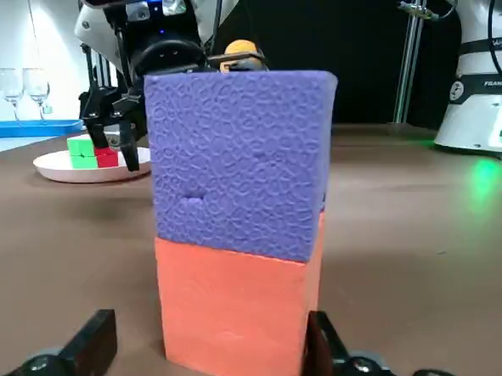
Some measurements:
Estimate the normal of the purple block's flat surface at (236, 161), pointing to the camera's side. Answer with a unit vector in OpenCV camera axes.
x=-0.28, y=0.25, z=-0.93
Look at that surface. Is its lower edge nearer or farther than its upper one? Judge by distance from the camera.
farther
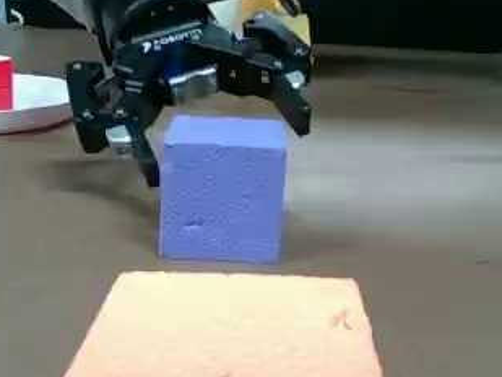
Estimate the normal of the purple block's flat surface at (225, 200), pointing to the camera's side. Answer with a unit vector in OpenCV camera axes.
x=-0.01, y=0.36, z=-0.93
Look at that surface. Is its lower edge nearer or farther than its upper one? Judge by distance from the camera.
farther
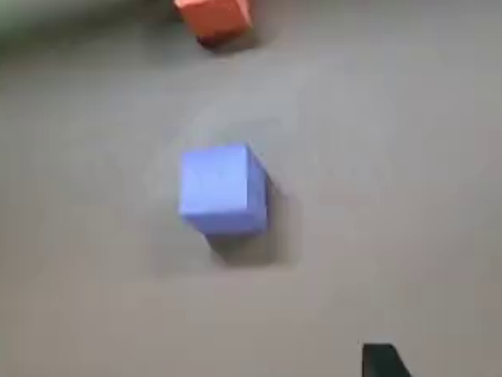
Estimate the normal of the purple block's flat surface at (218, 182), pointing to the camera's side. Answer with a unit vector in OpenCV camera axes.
x=-0.26, y=-0.35, z=-0.90
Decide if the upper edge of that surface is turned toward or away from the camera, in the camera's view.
away from the camera
